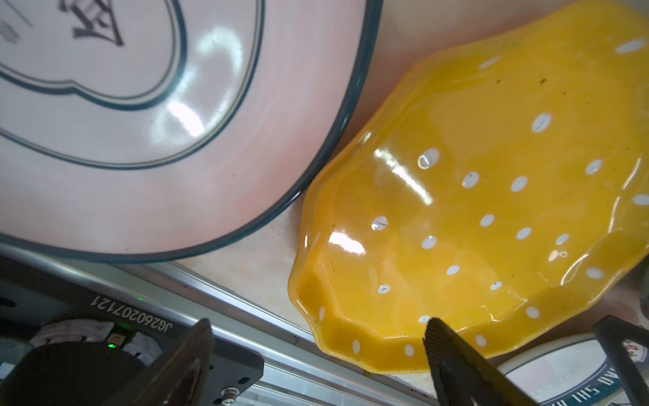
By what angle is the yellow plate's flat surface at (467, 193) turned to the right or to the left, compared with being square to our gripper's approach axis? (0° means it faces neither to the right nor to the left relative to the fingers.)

5° right

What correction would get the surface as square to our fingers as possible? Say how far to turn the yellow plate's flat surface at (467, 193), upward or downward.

Turn it 3° up

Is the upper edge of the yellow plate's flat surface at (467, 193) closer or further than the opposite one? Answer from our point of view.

Closer

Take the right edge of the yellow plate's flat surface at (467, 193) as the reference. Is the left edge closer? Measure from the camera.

Yes

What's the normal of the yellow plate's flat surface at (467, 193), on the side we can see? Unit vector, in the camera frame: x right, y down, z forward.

x=0.12, y=0.50, z=-0.86

